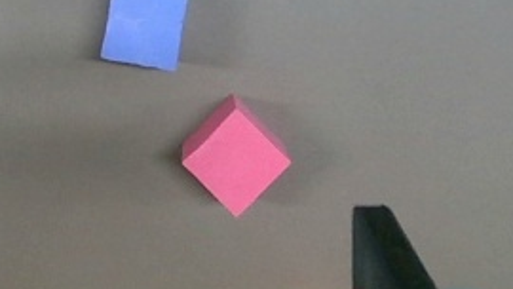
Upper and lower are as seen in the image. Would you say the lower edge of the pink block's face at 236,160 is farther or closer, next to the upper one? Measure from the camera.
Farther.
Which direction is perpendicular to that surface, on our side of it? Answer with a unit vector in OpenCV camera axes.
x=0.07, y=0.25, z=-0.96
